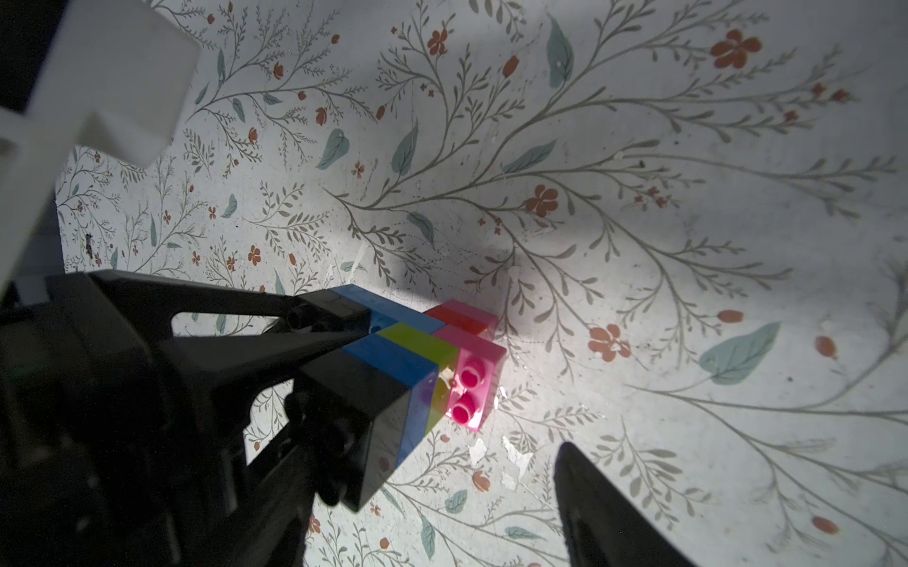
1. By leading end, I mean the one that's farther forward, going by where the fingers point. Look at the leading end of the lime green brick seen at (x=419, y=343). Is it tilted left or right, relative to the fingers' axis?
Left.
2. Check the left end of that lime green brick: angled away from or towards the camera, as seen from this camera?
Away.
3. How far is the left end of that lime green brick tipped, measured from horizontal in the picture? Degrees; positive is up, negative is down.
25
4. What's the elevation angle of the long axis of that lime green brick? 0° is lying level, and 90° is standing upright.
9 deg.
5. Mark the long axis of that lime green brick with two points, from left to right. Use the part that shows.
(x=380, y=325) and (x=457, y=360)
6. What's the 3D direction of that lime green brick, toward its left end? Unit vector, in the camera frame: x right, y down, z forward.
[-0.92, -0.35, 0.19]
